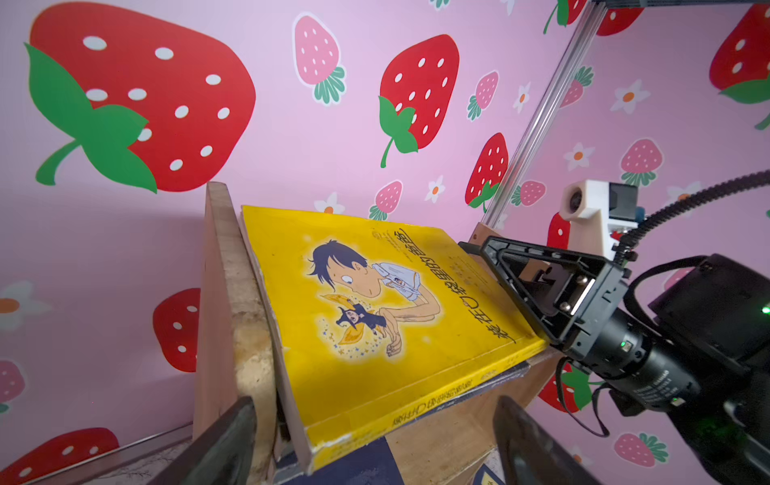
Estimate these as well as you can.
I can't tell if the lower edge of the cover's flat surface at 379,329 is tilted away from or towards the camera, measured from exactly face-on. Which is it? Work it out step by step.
Normal (right, down, forward): x=0.39, y=-0.81, z=-0.43
Result: Towards the camera
